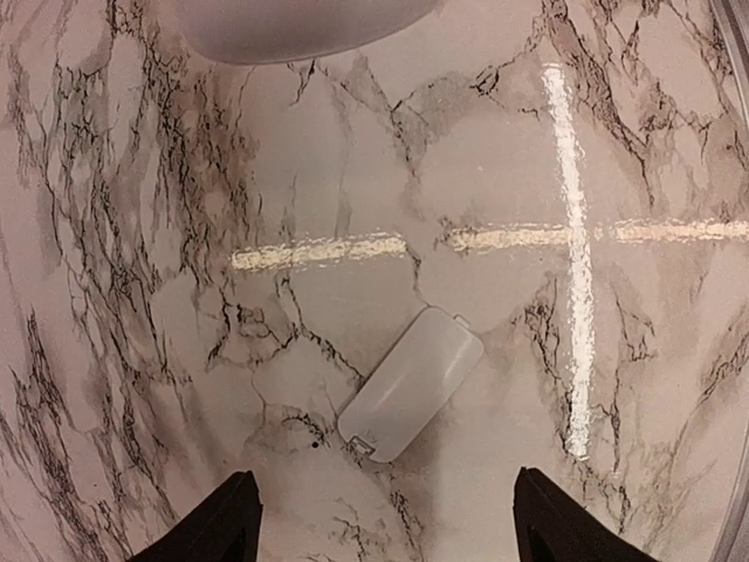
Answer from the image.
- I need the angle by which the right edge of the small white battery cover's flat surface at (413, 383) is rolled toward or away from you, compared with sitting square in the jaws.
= Toward by 7 deg.
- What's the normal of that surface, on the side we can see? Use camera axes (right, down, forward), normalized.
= [-0.14, 0.03, -0.99]
